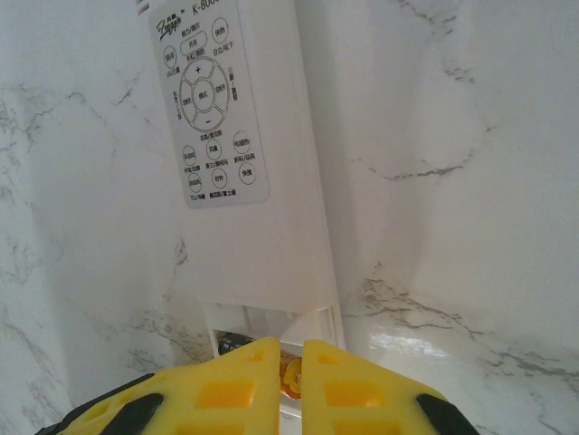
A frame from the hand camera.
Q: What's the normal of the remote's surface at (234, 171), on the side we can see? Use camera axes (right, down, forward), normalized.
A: [-0.53, 0.20, -0.82]
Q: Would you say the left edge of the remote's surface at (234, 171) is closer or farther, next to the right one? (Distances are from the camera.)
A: Farther
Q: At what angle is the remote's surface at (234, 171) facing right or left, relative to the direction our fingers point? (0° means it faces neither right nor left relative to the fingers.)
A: 32° left
